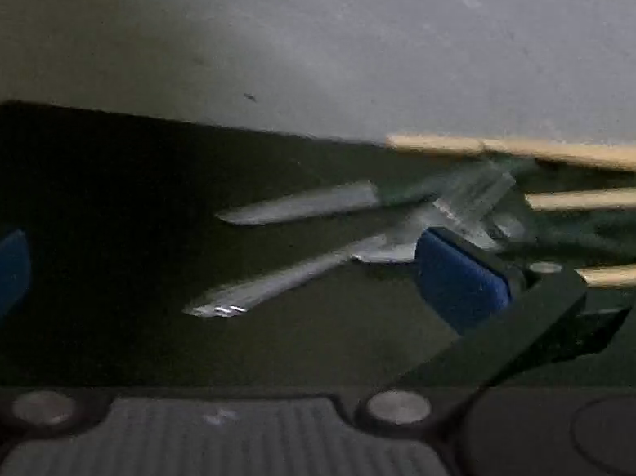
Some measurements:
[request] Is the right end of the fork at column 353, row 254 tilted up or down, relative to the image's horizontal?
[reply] up
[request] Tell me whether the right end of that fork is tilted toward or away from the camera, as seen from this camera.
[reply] away
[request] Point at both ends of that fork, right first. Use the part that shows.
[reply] column 515, row 181 and column 186, row 314
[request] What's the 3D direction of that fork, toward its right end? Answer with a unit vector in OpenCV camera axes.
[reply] (0.91, -0.34, 0.24)
